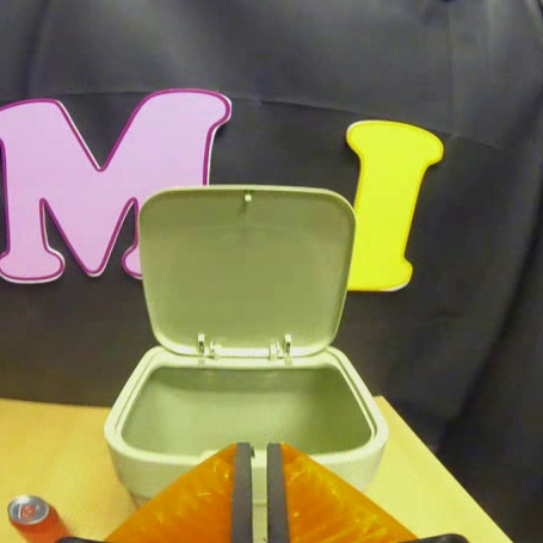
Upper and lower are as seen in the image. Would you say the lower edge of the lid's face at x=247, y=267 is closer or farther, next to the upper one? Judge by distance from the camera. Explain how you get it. Normal (right, down, forward): x=0.08, y=0.38, z=-0.92
Result: Farther
